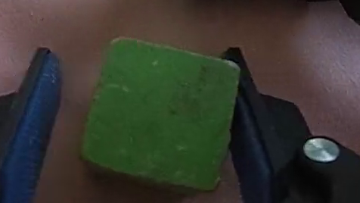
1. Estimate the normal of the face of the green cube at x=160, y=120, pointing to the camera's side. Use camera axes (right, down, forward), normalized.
[0.08, -0.15, -0.99]
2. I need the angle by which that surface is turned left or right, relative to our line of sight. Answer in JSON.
{"direction": "right", "degrees": 2}
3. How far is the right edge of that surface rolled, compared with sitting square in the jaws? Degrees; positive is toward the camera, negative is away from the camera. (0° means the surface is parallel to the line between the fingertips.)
1
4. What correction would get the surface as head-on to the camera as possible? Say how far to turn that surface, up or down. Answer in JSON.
{"turn": "down", "degrees": 6}
